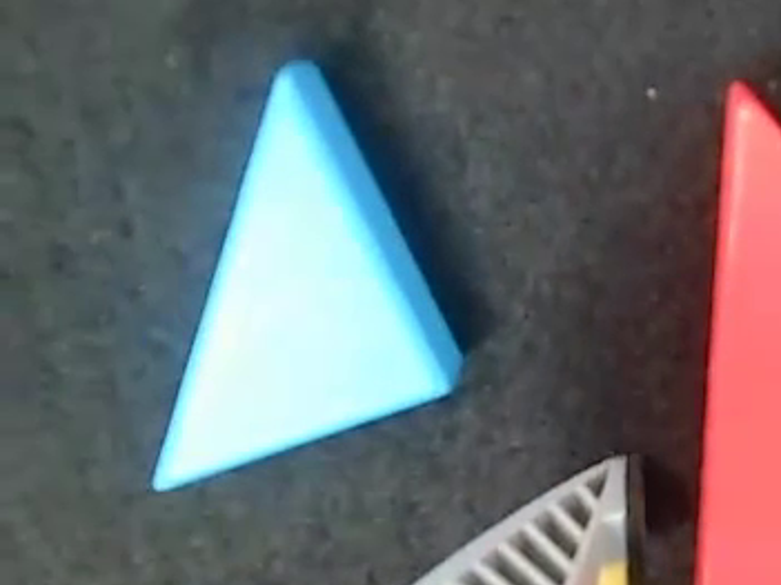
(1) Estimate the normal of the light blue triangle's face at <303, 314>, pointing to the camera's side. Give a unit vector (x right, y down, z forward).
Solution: [-0.29, 0.32, -0.90]
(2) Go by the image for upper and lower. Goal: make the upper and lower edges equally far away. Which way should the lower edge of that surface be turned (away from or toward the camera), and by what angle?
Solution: turn it toward the camera by 21°
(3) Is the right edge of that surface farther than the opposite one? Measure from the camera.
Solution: no
